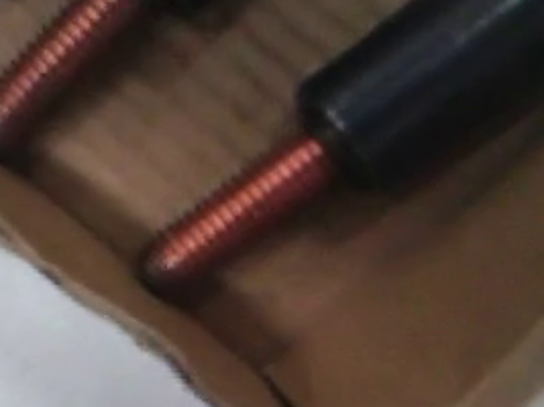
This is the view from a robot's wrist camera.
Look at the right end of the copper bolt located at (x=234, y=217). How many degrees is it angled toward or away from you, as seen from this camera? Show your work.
Ends: right (x=329, y=150); left (x=145, y=280)
Axis, left to right (right, down, forward): [0.81, -0.58, -0.06]
Result: Toward me by 5°.
